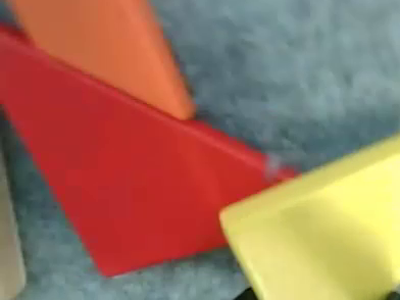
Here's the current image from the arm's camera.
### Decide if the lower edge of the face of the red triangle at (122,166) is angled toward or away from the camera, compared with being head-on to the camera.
Away from the camera

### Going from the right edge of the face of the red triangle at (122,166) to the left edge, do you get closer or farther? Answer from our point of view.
Farther

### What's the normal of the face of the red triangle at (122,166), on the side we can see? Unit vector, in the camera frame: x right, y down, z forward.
[-0.34, 0.31, -0.89]

